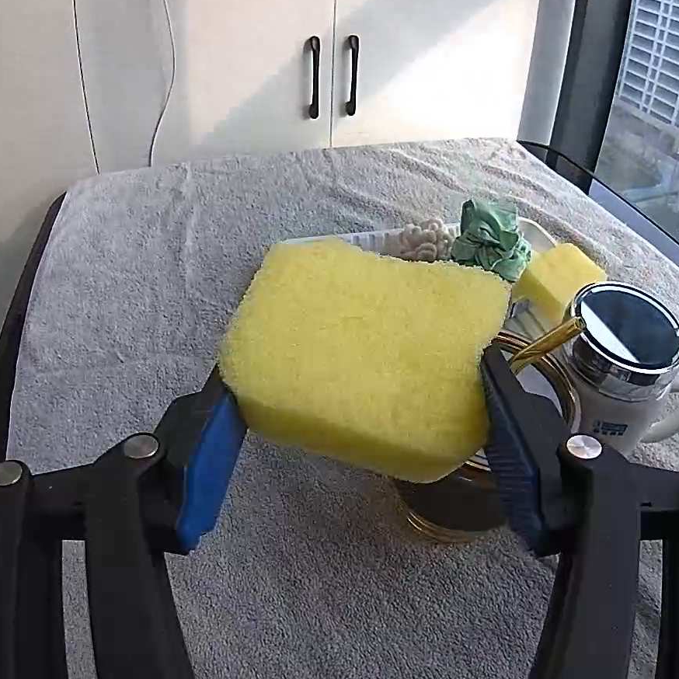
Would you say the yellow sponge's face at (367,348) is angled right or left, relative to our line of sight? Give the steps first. Normal (right, down, forward): (0.11, -0.53, -0.84)
Result: right
